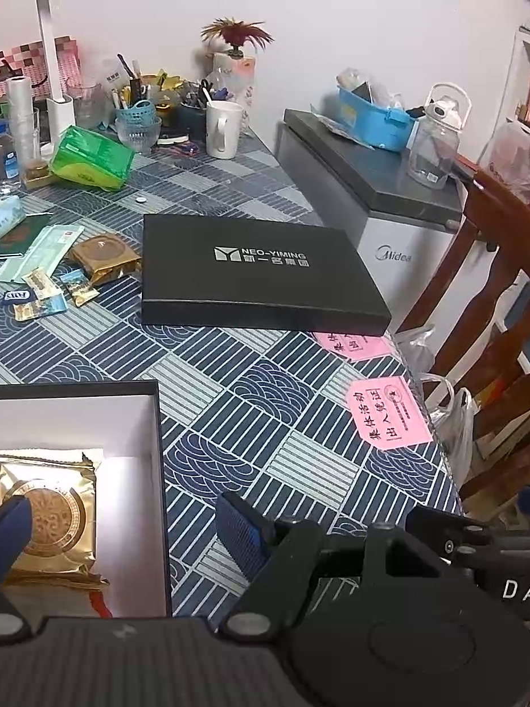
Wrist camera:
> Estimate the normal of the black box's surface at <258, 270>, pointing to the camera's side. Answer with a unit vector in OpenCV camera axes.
[0.23, -0.65, -0.72]
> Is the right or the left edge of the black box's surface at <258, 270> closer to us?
the left edge
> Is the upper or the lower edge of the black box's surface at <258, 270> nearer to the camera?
the lower edge
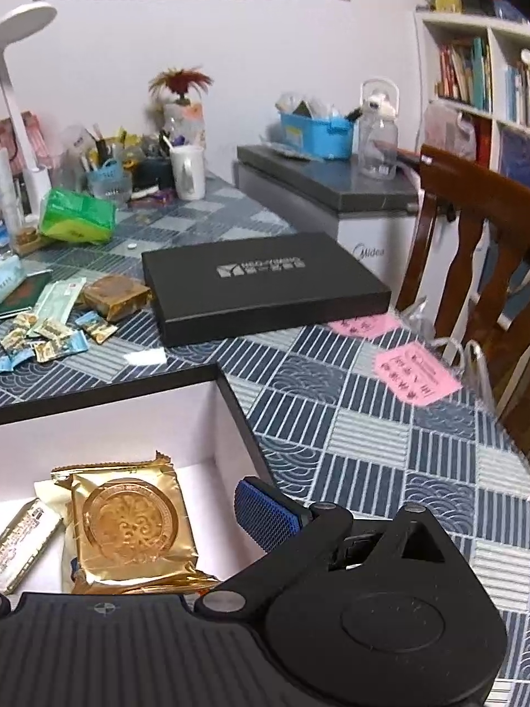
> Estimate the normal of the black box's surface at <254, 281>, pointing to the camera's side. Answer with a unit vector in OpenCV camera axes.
[0.09, -0.77, -0.63]
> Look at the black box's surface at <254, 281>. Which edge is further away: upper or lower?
the upper edge
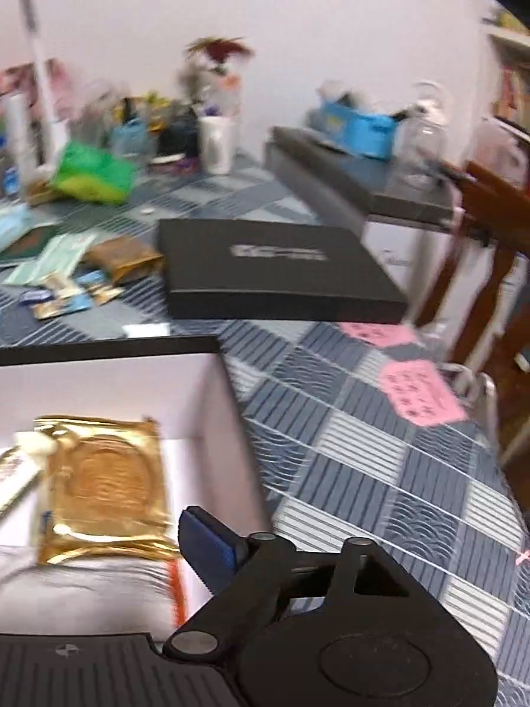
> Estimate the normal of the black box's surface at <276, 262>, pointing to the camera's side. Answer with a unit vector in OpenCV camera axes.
[0.20, -0.74, -0.64]
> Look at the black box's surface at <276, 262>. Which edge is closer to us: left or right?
the left edge
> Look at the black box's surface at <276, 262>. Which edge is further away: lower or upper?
the upper edge
